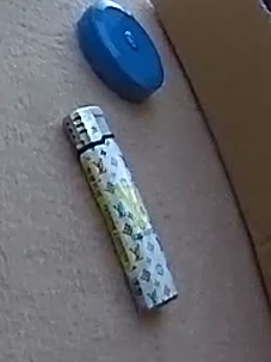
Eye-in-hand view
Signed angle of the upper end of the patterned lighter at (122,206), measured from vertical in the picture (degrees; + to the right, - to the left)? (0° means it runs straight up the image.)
-23

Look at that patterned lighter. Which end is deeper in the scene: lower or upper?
upper

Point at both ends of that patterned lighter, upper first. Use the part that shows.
(77,108) and (160,307)

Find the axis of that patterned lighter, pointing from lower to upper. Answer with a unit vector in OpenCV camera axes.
[-0.44, -0.89, 0.16]

